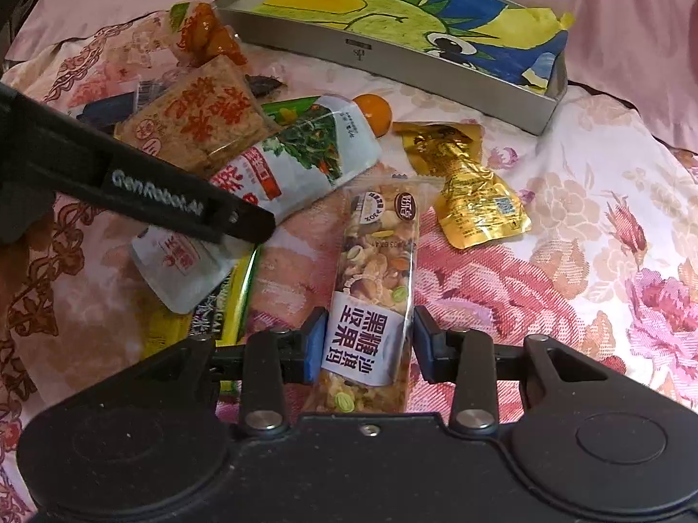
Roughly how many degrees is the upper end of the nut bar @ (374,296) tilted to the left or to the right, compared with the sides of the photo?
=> 6° to the right
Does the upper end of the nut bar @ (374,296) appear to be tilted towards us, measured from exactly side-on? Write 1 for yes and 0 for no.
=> 0
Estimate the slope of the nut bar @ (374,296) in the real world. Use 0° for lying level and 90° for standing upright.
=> 6°
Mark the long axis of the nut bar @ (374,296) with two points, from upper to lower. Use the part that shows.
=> (387,172) and (359,420)
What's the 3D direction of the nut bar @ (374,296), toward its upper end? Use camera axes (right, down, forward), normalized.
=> (0.14, -0.85, 0.50)
